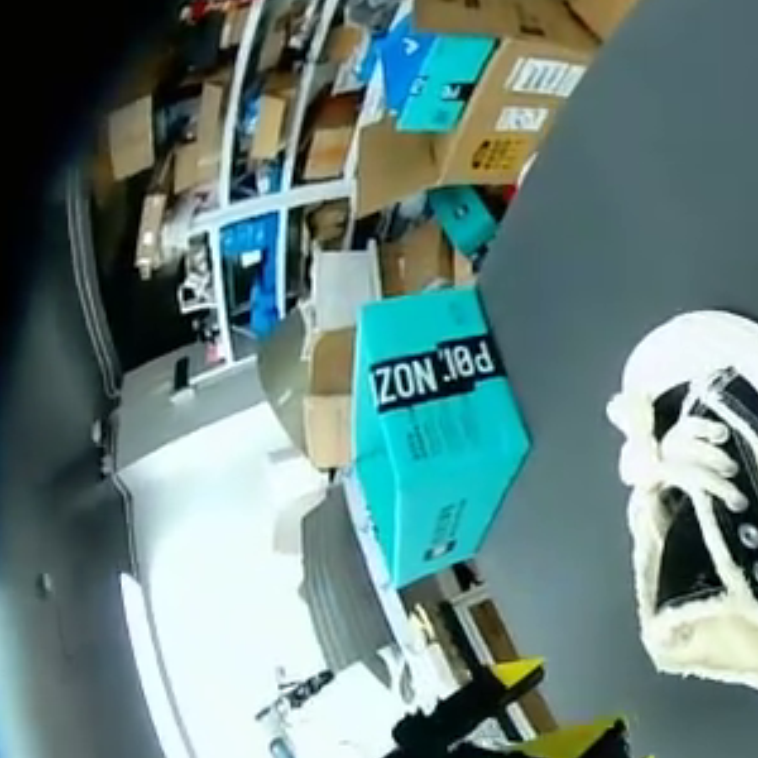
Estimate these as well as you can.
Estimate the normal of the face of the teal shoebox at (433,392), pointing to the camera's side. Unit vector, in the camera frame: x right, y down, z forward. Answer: [0.06, -0.58, -0.81]
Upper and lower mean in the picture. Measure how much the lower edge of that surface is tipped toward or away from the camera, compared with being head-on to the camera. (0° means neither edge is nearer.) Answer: Toward the camera by 34°
